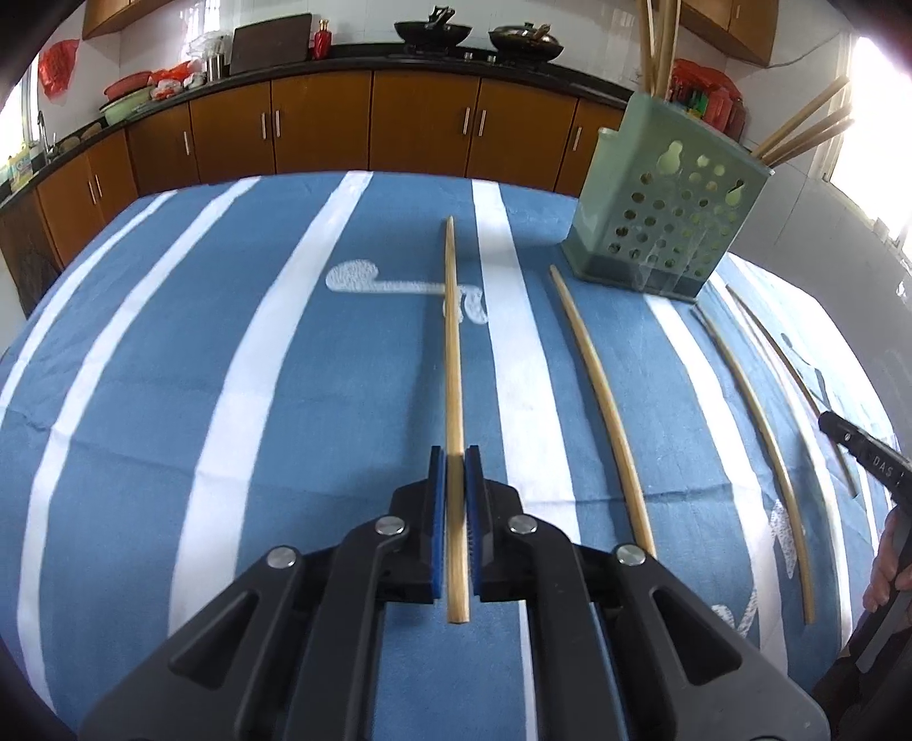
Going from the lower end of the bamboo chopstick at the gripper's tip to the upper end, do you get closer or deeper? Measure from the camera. Deeper
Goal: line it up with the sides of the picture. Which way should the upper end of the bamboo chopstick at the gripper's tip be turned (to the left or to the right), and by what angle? Turn it 1 deg right
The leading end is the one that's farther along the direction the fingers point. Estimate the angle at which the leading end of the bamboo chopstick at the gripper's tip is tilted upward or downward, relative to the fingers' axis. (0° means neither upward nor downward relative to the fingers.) 33 deg up
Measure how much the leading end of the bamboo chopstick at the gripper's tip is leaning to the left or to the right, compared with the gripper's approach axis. 1 deg left
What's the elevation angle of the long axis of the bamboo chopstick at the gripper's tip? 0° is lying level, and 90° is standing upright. 3 deg
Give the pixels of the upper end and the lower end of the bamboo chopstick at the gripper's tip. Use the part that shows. 449,216 and 459,623
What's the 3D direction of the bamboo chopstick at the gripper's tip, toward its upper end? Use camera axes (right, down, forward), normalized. (-0.02, -0.74, 0.67)
